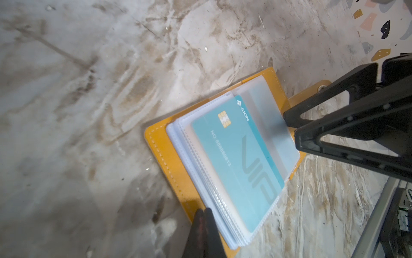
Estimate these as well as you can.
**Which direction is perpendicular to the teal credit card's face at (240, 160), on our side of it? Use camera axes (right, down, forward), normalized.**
x=0.50, y=-0.24, z=-0.83

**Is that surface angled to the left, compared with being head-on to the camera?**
No.

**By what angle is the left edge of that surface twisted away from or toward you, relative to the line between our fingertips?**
Toward by 29 deg.

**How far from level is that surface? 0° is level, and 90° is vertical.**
1 deg.

